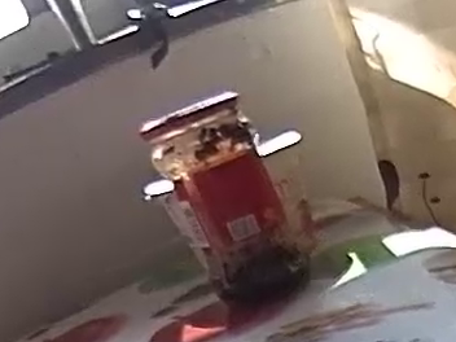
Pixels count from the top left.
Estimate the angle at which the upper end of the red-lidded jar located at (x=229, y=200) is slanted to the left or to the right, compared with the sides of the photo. to the left by 25°
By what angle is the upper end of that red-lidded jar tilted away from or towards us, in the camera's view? towards us by 9°
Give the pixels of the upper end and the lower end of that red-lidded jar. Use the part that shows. (x=184, y=107) and (x=272, y=296)
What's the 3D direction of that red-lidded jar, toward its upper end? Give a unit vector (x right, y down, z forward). [-0.39, -0.92, -0.11]
